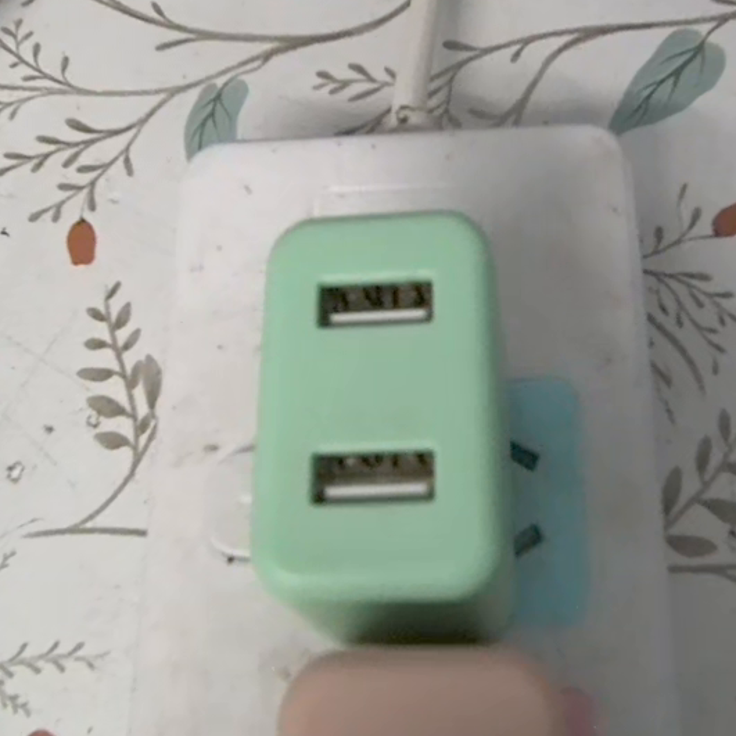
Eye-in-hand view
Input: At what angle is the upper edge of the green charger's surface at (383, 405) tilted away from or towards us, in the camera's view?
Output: Away from us by 16°.
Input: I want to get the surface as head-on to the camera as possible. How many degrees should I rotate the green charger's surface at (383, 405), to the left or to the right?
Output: Turn it to the right by 7°.
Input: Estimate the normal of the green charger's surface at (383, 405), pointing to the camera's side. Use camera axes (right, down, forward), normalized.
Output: x=-0.13, y=-0.32, z=-0.94
